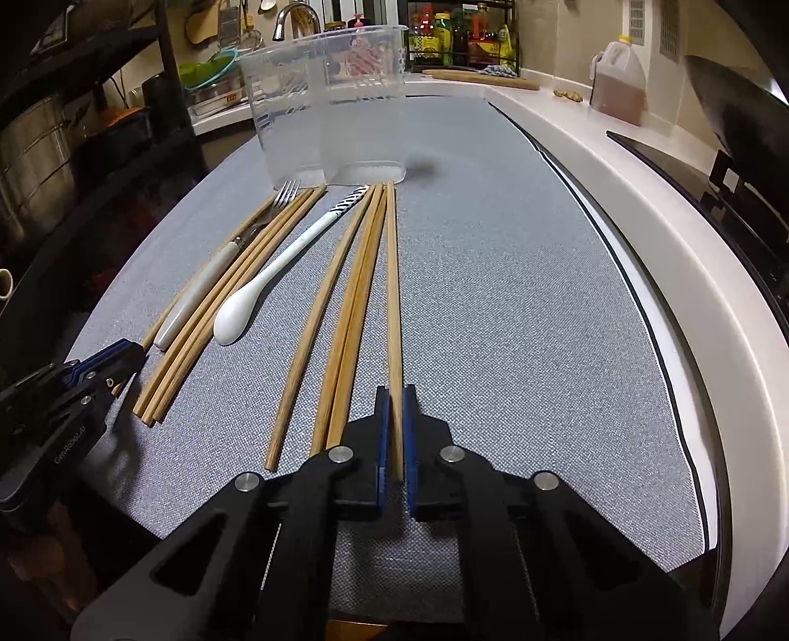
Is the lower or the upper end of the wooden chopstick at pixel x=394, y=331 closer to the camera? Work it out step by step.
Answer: Ends: upper x=390, y=182; lower x=398, y=481
Axis, lower to upper (right, down, forward): [-0.02, -0.77, 0.64]
Result: Lower.
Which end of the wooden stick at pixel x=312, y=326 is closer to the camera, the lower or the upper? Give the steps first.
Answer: Ends: upper x=370, y=187; lower x=267, y=470
Axis, lower to upper (right, down, forward): [0.14, -0.78, 0.61]
Result: Lower.
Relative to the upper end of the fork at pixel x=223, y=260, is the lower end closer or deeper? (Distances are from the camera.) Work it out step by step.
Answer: Ends: lower x=156, y=346; upper x=302, y=183
Axis, upper to lower (right, down, forward): [-0.24, 0.73, -0.64]
Result: Closer.
